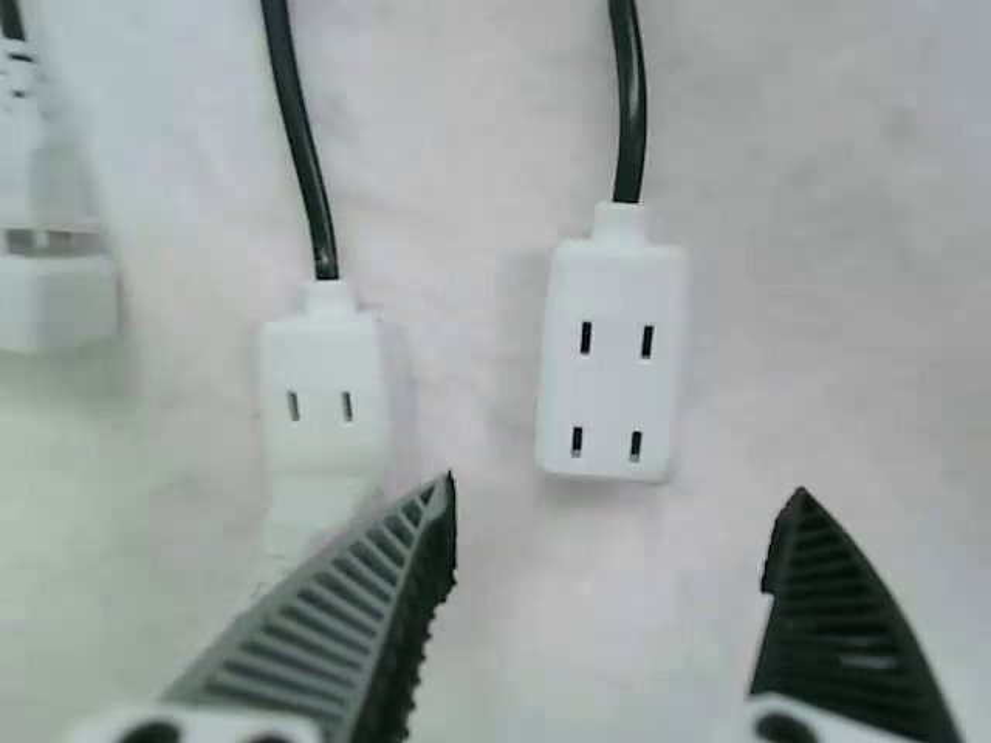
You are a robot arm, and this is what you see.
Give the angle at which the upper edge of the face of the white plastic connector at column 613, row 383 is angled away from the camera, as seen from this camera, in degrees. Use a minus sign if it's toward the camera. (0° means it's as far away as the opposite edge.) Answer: -13
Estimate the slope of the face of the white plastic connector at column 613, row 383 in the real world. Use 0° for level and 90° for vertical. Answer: 3°.
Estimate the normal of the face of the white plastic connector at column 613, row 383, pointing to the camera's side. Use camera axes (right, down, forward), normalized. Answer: (-0.15, 0.21, -0.97)
